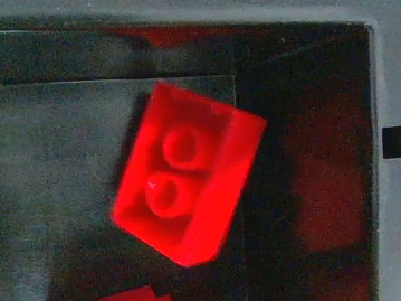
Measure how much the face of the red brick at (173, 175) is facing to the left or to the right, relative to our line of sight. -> Left by 32°
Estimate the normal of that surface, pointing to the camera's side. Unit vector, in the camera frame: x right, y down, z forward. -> [-0.47, -0.12, -0.88]
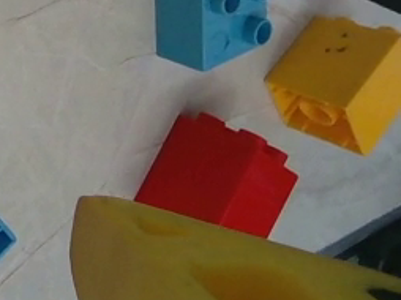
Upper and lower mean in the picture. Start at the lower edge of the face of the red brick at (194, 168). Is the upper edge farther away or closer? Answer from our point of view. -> Farther away
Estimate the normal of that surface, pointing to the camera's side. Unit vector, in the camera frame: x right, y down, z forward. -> [-0.37, -0.30, -0.88]
